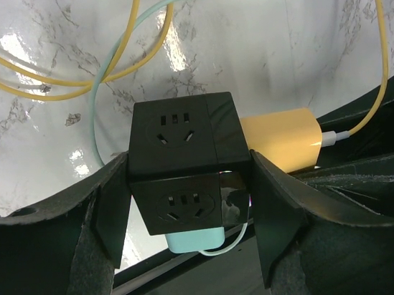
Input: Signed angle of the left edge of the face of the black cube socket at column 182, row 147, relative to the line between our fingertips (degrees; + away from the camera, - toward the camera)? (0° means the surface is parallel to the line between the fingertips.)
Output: 4
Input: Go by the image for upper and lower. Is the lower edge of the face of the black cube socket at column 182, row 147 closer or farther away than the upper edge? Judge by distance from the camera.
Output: Closer
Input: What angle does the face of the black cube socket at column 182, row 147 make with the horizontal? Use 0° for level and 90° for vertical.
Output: 70°
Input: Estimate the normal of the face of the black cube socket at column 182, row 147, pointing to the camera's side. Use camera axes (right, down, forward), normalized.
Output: (-0.06, -0.66, -0.74)
